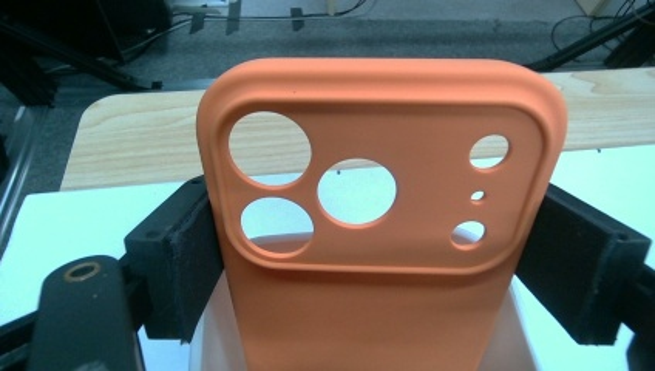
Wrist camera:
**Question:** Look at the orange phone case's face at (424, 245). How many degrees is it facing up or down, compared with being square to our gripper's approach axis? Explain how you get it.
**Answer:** Normal (right, down, forward): (-0.03, 0.46, -0.89)
Fingers: (0.00, -0.30, 0.95)
Result: Down by 10 deg

